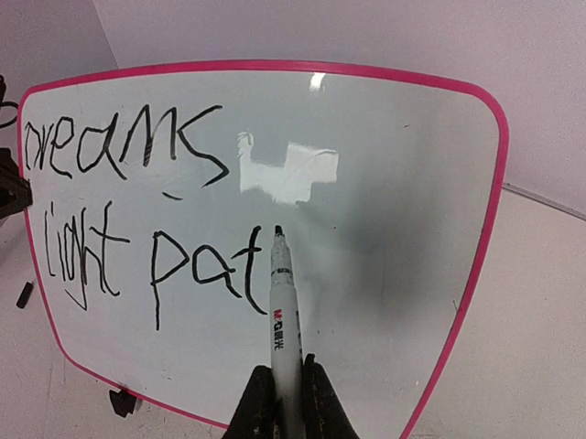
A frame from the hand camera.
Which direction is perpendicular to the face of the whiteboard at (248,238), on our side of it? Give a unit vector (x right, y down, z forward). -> [-0.19, 0.28, -0.94]
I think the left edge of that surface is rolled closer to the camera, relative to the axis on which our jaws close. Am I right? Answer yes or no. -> no
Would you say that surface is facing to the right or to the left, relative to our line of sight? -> left
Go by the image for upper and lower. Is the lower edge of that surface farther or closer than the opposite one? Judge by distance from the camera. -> farther
